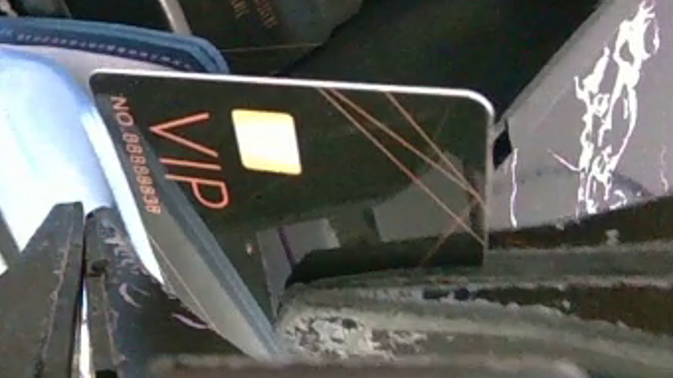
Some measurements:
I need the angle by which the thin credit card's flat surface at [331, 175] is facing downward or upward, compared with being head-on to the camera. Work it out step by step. Normal (right, down, forward): (-0.25, 0.70, -0.67)
Result: 46° downward
